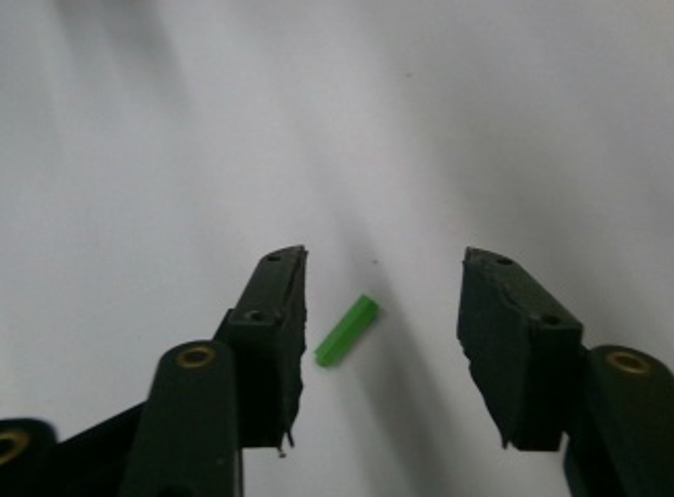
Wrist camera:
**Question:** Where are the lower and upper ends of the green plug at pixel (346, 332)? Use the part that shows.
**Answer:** (319, 364) and (372, 300)

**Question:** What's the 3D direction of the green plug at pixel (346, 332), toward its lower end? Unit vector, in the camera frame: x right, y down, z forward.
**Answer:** x=-0.64, y=0.74, z=-0.20

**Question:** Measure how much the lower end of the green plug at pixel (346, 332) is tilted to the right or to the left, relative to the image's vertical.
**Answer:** 39° to the left.

